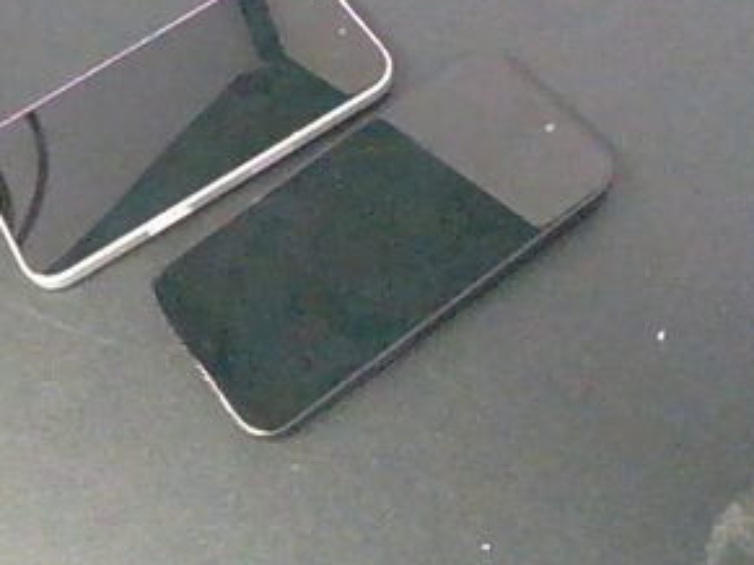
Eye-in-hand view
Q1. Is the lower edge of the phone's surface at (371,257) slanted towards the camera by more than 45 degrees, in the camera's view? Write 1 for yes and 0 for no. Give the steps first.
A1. Normal (right, down, forward): x=-0.06, y=-0.39, z=-0.92
Result: 0

